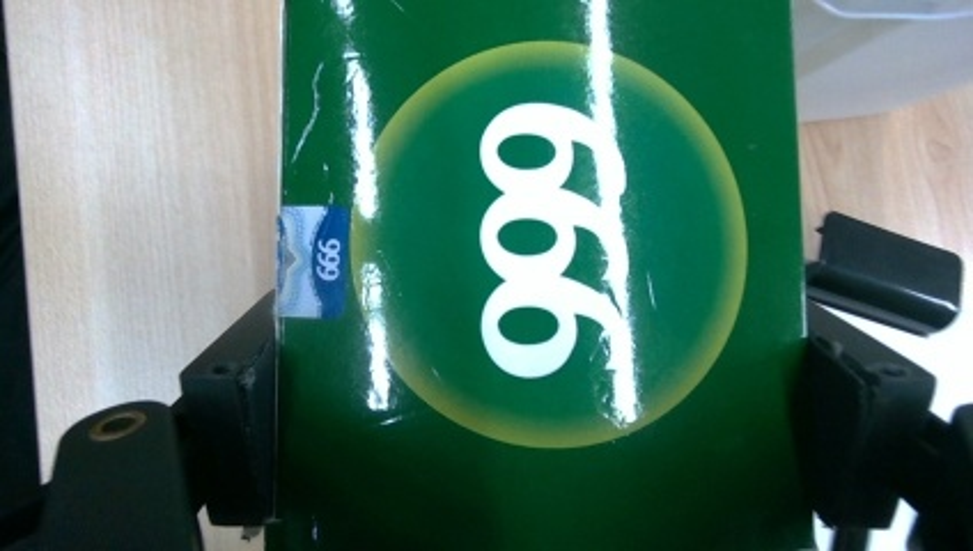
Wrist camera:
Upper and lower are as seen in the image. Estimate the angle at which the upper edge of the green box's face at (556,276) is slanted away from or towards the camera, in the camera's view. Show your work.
Normal (right, down, forward): (0.03, -0.03, -1.00)
Result: away from the camera by 1°
